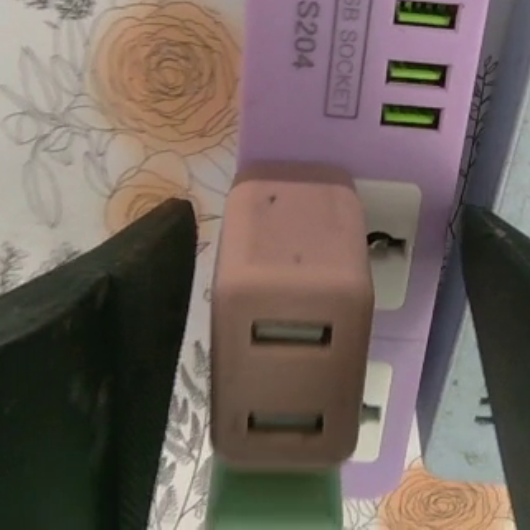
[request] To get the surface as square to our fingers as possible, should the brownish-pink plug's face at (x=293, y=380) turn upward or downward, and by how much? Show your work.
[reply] Normal (right, down, forward): (-0.04, 0.53, -0.85)
Fingers: (0.06, -0.88, 0.48)
Result: Turn it 29 degrees down.
